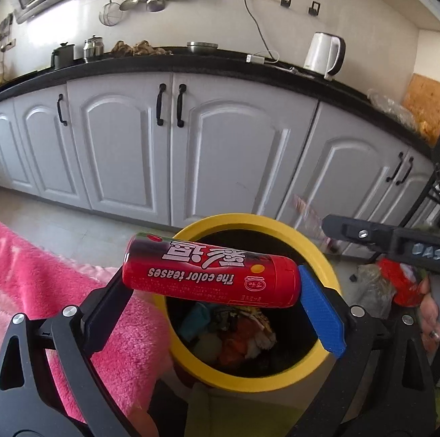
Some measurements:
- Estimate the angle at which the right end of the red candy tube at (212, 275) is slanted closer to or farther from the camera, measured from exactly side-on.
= 12 deg farther
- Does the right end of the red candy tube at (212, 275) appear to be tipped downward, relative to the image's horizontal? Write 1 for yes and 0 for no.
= 1
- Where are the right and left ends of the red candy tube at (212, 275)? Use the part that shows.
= (300, 285) and (124, 257)
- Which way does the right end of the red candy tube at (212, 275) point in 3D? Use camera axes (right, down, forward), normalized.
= (0.97, 0.20, 0.16)
